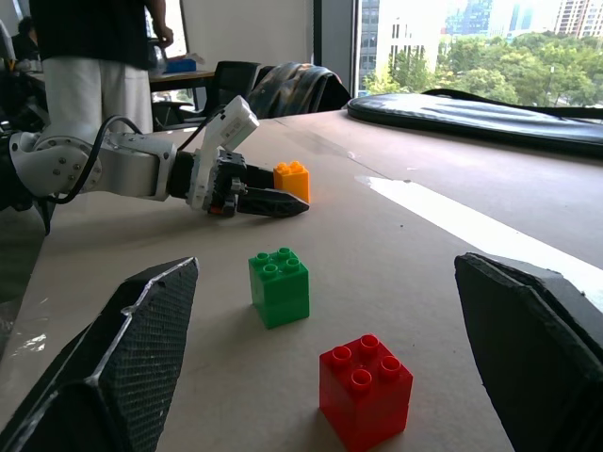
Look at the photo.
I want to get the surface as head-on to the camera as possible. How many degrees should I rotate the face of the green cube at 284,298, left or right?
turn it left by 24 degrees

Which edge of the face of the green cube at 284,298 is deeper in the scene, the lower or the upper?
lower

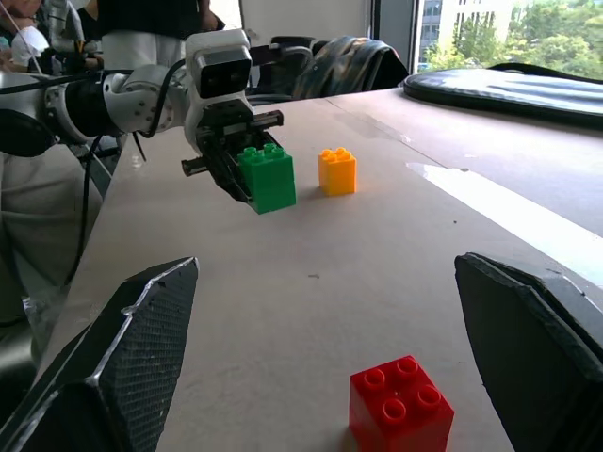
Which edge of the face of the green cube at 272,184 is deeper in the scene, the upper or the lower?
lower

